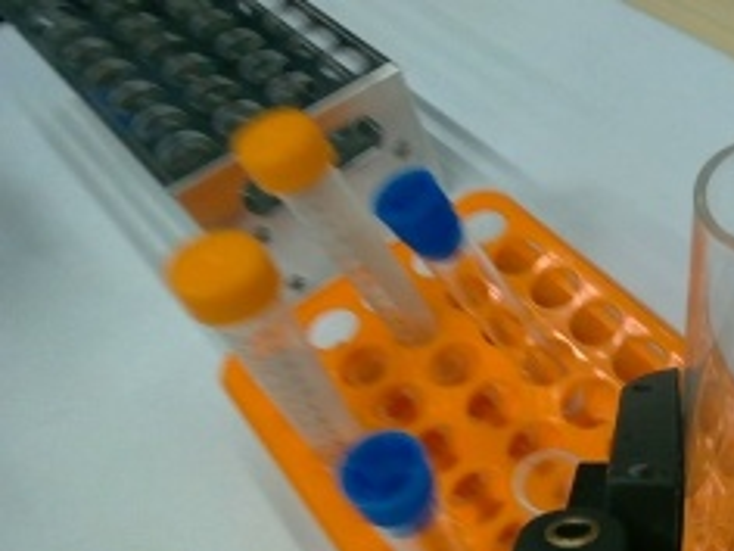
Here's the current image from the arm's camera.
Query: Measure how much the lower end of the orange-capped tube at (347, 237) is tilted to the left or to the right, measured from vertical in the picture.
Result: right by 37°
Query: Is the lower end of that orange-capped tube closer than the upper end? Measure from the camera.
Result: no
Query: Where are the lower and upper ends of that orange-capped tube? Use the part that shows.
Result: (426, 341) and (257, 117)
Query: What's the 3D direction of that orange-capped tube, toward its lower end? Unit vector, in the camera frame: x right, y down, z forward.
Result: (0.44, 0.61, 0.66)
